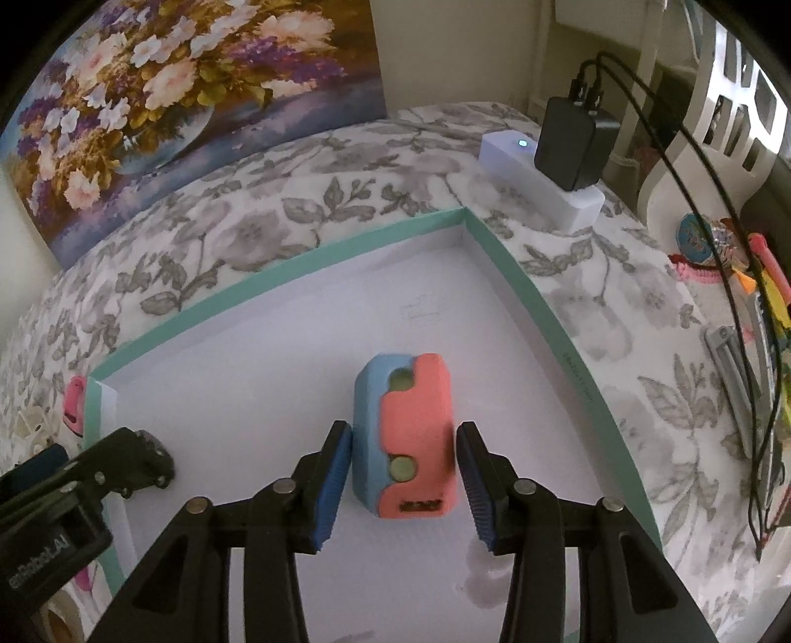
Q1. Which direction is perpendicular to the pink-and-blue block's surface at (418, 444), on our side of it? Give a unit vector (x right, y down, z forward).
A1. (-0.04, -0.53, -0.85)

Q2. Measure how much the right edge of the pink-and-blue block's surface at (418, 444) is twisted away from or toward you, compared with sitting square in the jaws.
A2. toward me by 2 degrees

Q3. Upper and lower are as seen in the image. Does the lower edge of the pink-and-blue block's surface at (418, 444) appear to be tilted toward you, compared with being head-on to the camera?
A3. yes

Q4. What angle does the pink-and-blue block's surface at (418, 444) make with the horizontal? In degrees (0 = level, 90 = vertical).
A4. 2 degrees

